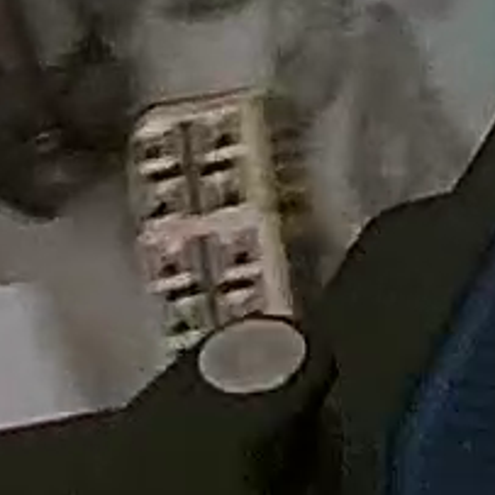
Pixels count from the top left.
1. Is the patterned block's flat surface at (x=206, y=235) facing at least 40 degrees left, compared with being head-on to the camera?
No
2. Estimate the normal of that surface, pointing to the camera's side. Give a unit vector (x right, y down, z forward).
x=-0.44, y=-0.05, z=-0.90
